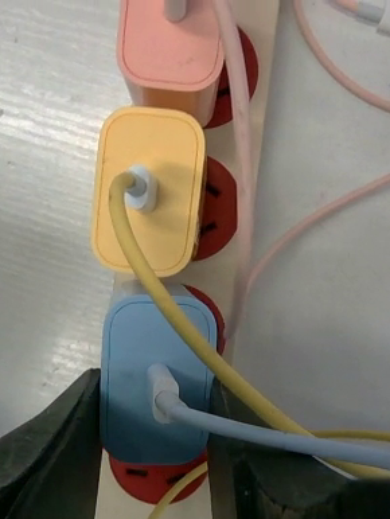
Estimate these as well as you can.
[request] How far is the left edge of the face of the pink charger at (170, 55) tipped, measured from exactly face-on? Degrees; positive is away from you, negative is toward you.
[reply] 5
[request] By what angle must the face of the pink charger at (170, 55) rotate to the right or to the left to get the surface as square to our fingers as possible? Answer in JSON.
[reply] {"turn": "right", "degrees": 5}
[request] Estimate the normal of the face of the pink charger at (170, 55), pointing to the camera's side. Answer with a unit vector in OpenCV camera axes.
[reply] (-0.04, 0.01, -1.00)
